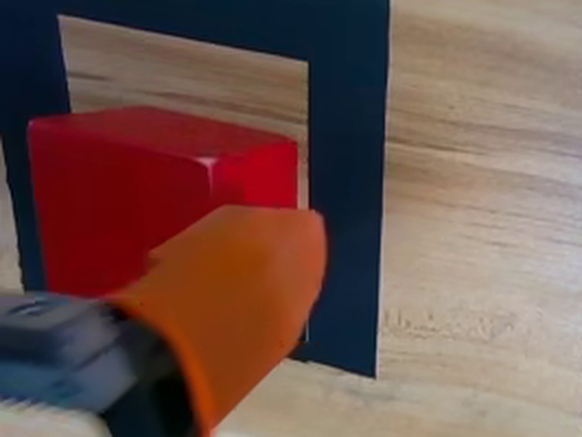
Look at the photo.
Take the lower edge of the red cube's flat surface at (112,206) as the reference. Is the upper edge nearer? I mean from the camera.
Yes.
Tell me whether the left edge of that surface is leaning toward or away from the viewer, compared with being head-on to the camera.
Away.
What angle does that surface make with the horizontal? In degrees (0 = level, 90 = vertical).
1 degree.
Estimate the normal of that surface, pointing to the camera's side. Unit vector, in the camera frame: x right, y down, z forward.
[-0.46, 0.22, -0.86]
